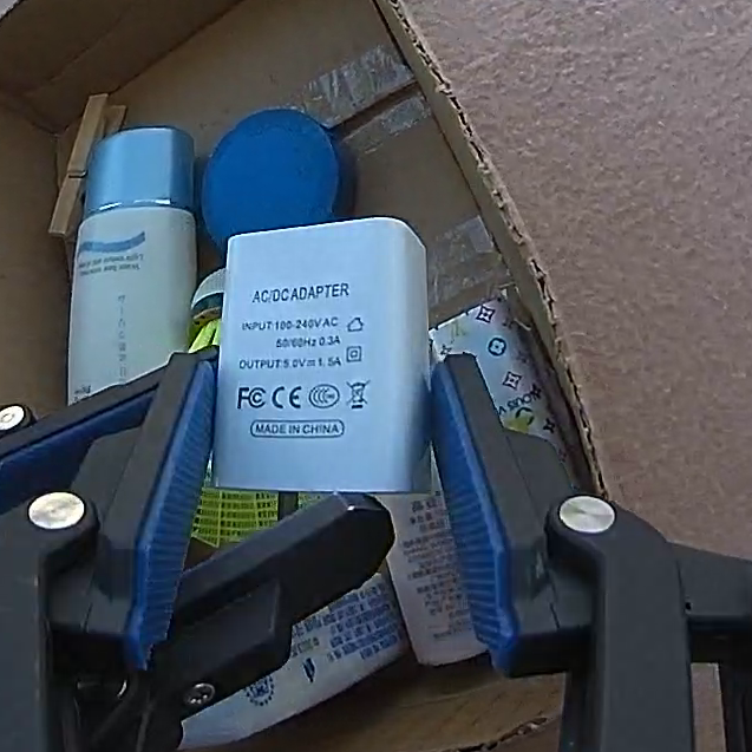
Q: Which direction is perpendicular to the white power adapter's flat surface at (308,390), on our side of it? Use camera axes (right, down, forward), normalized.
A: x=-0.33, y=-0.05, z=-0.94
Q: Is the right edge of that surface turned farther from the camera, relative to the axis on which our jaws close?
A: No.
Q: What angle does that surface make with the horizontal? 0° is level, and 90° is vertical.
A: 7 degrees.
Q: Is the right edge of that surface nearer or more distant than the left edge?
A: Nearer.
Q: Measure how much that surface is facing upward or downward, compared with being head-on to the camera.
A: Up by 2 degrees.
